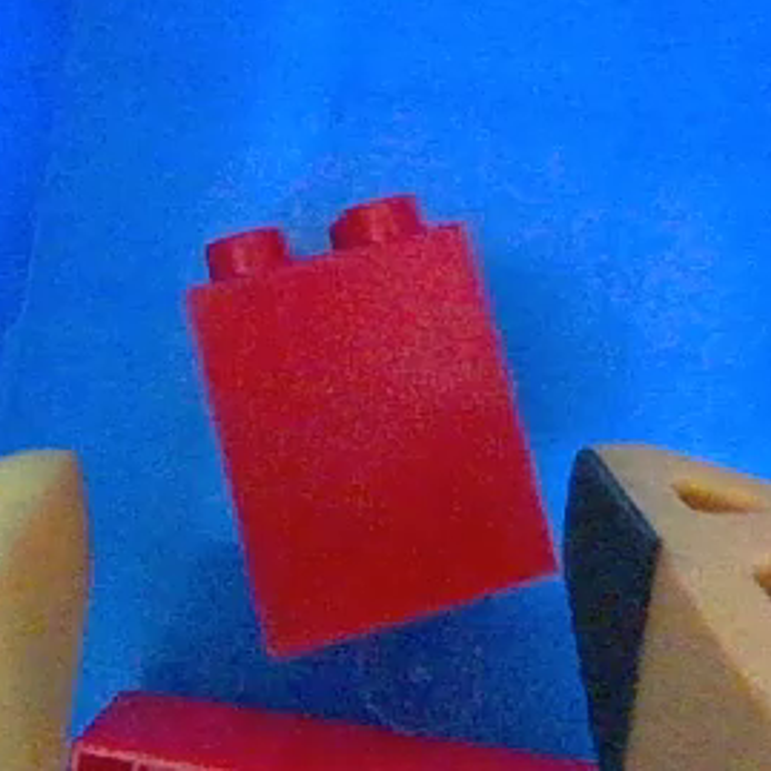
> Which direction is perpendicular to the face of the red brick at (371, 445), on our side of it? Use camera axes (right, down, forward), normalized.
[-0.02, 0.04, -1.00]
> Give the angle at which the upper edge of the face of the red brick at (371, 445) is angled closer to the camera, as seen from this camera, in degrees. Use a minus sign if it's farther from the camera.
5
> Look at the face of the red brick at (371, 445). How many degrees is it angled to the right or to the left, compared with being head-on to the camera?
2° to the left
